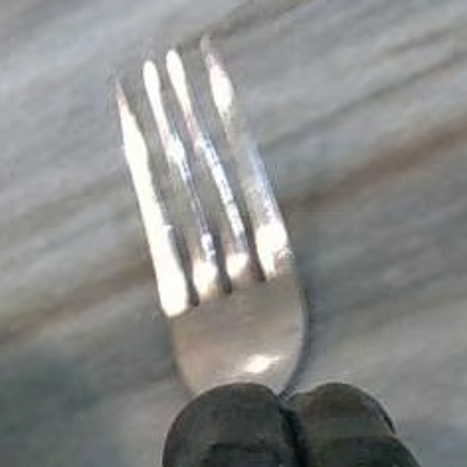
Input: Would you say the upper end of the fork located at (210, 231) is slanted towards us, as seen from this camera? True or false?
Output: false
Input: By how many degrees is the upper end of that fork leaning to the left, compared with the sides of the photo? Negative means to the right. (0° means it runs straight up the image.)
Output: 20
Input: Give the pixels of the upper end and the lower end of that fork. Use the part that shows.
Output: (146, 56) and (269, 394)
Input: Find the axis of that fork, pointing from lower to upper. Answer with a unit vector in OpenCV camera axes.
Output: (-0.24, -0.59, 0.77)
